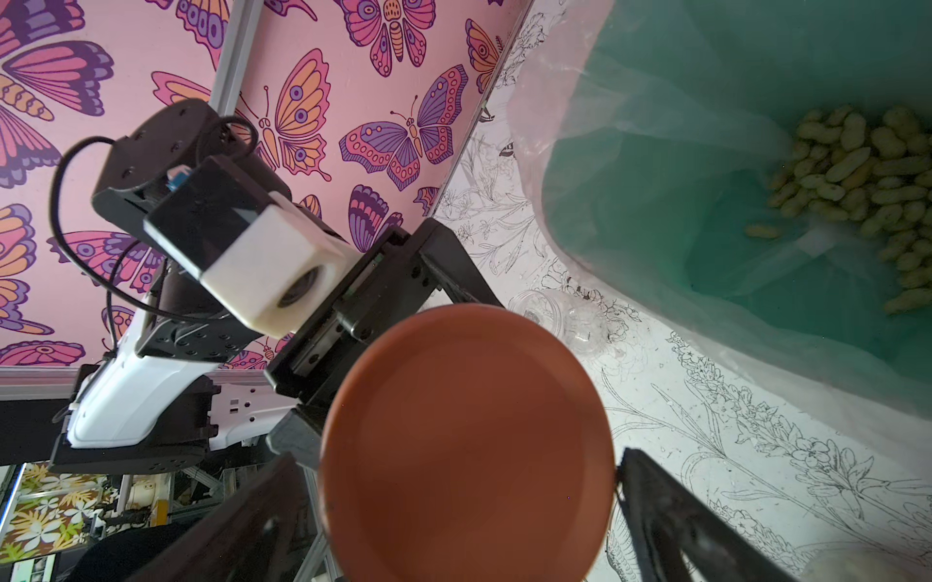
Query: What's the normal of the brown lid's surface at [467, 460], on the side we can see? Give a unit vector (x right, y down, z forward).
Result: (0.14, -0.09, -0.99)
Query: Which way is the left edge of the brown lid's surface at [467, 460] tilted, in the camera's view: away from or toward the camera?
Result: toward the camera
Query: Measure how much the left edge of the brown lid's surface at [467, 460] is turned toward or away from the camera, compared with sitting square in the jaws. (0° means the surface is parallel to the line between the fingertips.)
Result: toward the camera by 7°
